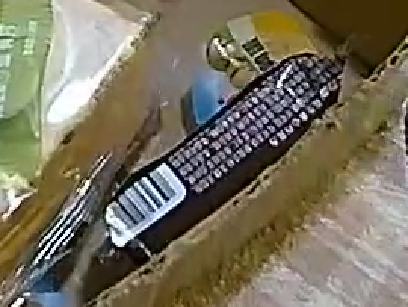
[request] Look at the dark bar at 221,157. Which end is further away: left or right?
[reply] The right end
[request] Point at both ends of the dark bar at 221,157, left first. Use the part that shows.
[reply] 104,253 and 334,56
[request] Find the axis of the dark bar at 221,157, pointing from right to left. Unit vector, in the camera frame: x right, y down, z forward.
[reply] (-0.75, 0.65, -0.15)
